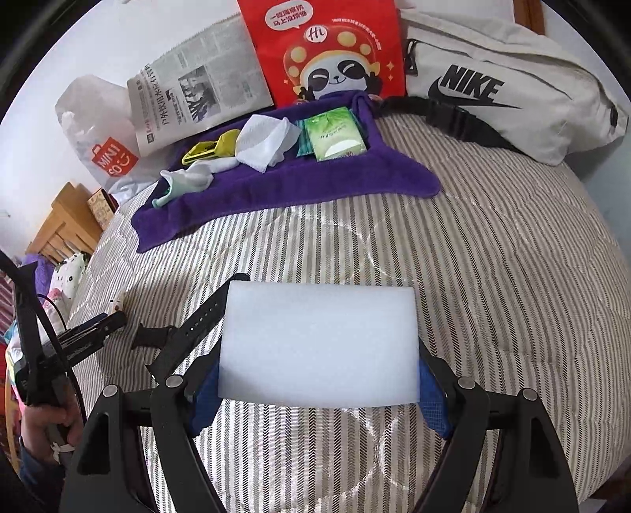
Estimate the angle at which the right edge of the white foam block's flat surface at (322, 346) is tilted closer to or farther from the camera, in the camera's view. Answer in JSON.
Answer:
{"direction": "farther", "degrees": 2}
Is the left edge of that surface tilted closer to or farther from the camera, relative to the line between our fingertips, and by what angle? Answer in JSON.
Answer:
{"direction": "closer", "degrees": 2}
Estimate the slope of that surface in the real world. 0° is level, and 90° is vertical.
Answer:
18°
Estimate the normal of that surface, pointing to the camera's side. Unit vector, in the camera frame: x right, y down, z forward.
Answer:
(0.01, -0.43, -0.90)
